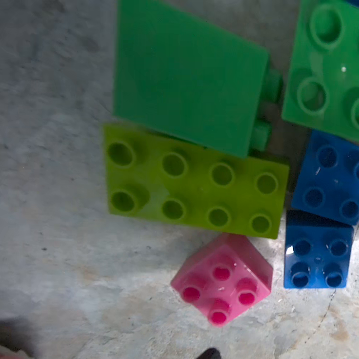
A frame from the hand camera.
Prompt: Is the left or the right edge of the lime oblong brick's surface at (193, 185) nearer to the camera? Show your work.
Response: Normal (right, down, forward): (-0.37, 0.23, -0.90)
Result: the right edge

